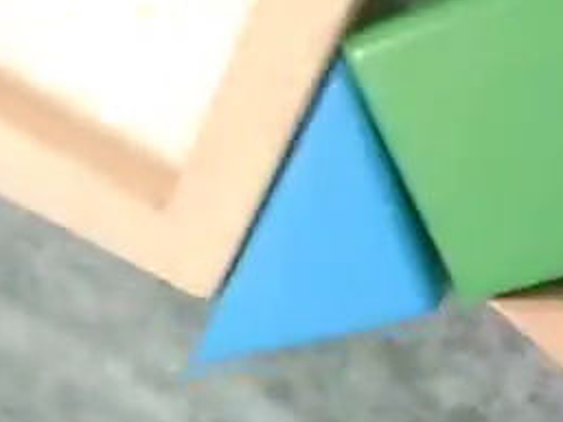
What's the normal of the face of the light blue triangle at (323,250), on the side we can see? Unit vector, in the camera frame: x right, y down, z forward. x=-0.34, y=0.33, z=-0.88
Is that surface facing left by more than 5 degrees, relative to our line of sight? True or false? True.
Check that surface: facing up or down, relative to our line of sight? Down.
